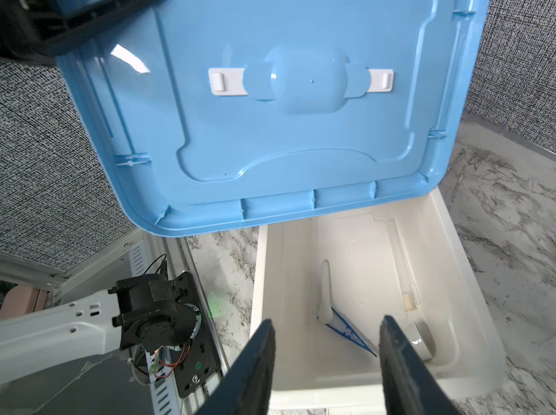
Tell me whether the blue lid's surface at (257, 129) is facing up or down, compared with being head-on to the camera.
Down
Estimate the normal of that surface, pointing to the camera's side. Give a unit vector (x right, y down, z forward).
(0.05, 0.51, -0.86)
